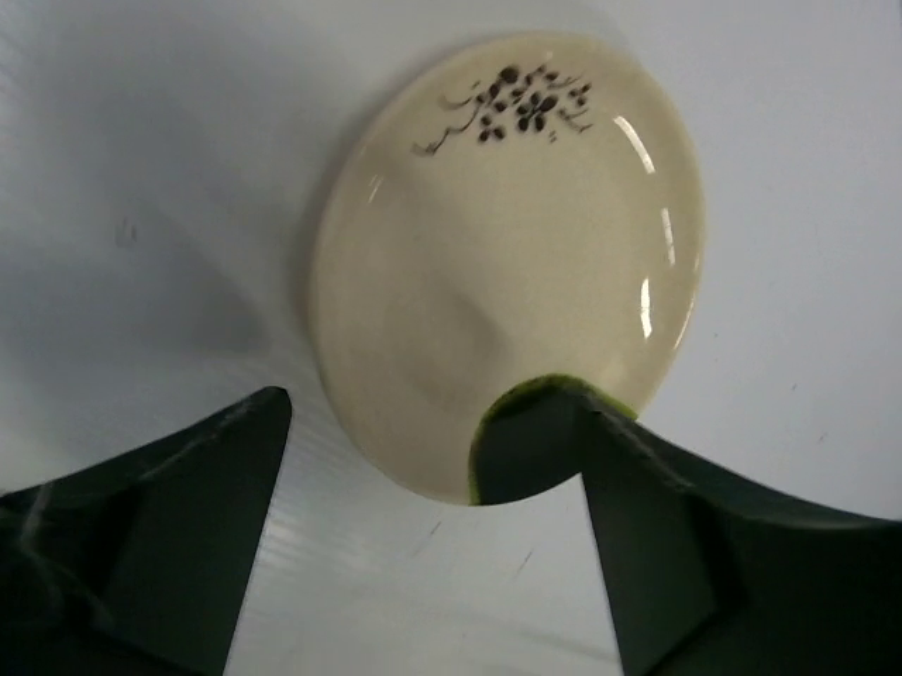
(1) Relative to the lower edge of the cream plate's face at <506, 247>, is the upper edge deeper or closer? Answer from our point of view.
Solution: closer
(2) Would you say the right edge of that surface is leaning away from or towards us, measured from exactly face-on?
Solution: away
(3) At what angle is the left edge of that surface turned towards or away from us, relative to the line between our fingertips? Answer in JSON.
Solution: {"direction": "towards", "degrees": 29}
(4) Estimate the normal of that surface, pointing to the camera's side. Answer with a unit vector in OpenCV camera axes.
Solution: x=0.48, y=0.37, z=-0.80
